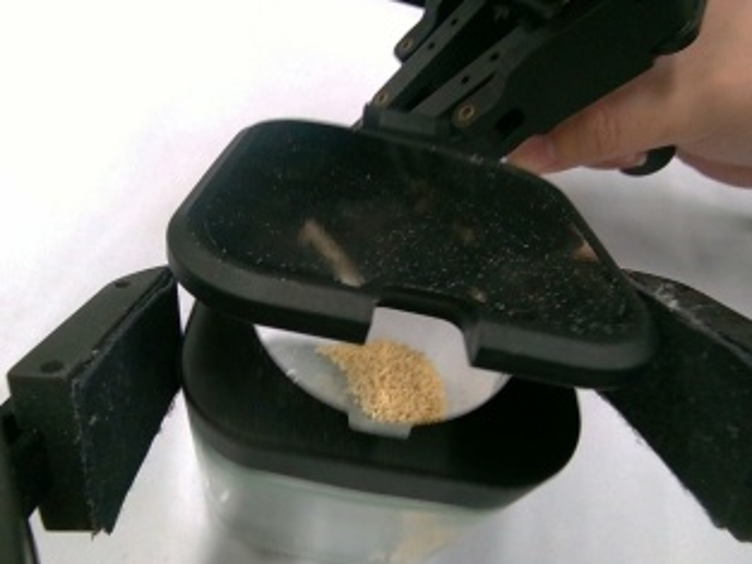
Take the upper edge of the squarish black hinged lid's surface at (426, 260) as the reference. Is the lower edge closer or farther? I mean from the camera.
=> Closer.
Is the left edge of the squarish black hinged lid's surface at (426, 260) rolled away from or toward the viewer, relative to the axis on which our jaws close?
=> Toward.
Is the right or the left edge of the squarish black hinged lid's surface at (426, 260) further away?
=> Right.
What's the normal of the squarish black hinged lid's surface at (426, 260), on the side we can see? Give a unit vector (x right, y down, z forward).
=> (0.21, -0.73, -0.65)
